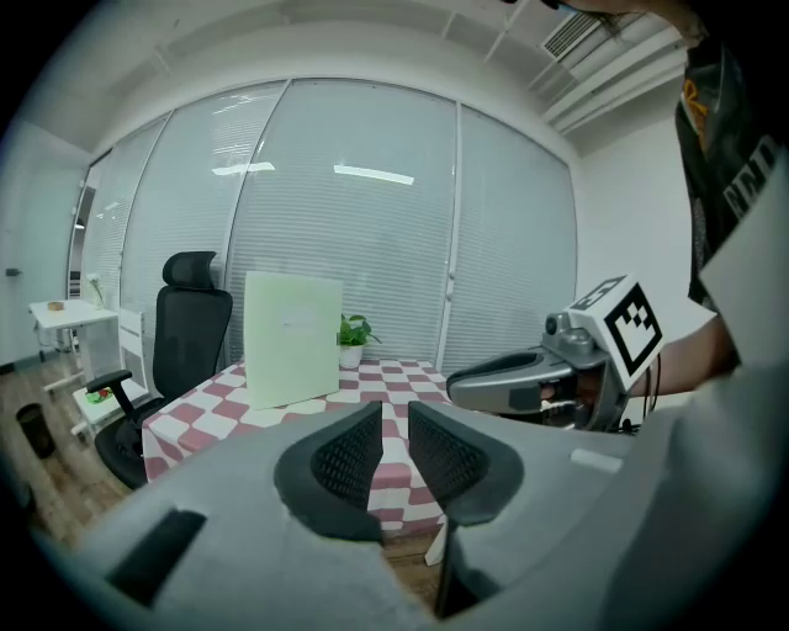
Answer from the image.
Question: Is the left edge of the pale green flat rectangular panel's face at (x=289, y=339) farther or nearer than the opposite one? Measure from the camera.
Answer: Nearer.

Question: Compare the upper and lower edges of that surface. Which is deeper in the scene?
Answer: The lower edge.

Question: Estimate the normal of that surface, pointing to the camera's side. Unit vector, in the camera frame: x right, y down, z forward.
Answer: x=0.69, y=0.12, z=-0.71

